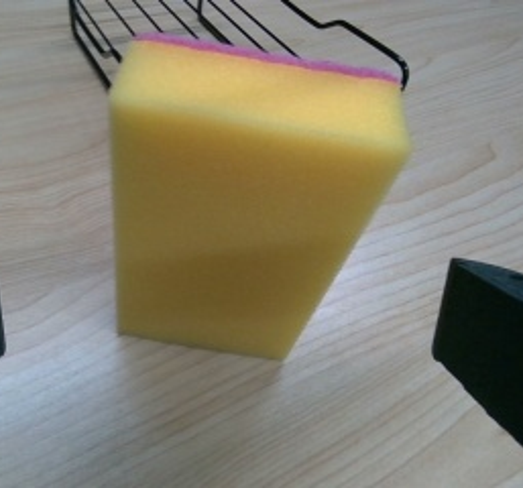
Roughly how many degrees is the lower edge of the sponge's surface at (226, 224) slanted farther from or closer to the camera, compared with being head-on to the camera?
46° farther
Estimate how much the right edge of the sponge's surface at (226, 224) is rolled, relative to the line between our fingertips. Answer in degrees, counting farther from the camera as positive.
-8
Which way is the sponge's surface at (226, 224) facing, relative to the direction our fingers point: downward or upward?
Down
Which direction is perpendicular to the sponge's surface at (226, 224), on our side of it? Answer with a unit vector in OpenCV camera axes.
[-0.02, 0.75, -0.66]
